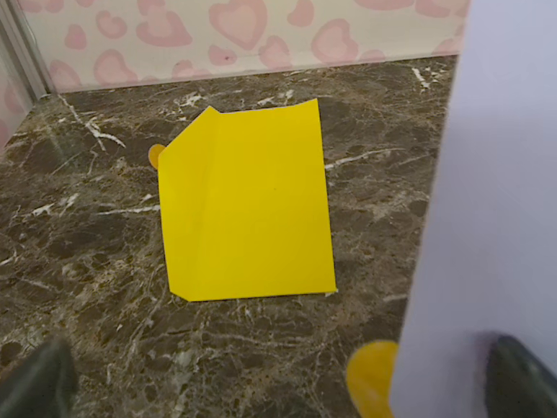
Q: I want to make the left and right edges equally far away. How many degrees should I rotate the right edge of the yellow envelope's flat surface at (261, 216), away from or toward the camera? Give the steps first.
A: Normal (right, down, forward): [-0.11, -0.65, -0.75]
Result: turn it 10° away from the camera
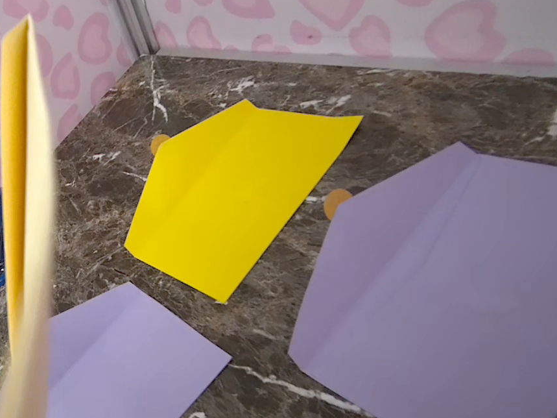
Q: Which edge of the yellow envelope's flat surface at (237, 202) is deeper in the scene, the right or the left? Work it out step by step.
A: Normal (right, down, forward): [-0.14, -0.63, -0.76]
Result: left
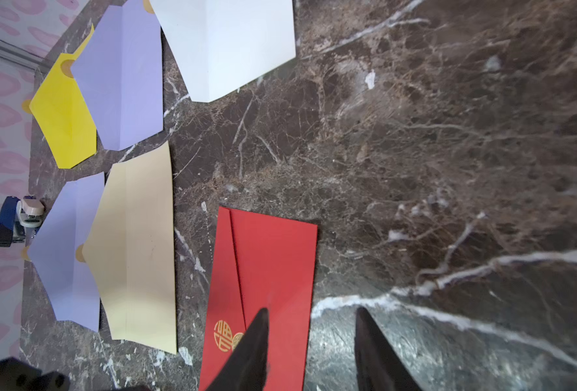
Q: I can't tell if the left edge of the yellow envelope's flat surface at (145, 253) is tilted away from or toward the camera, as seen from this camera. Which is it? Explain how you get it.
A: Normal (right, down, forward): [-0.54, -0.06, -0.84]
Result: away
